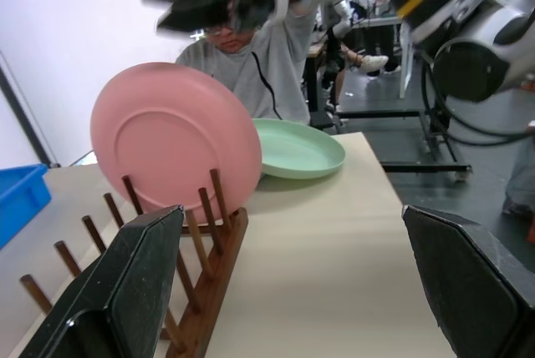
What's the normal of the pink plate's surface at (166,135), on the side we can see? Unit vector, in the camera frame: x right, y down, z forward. [-0.13, 0.48, -0.87]
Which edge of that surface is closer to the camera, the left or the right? Right
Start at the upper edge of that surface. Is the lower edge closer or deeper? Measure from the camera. Deeper
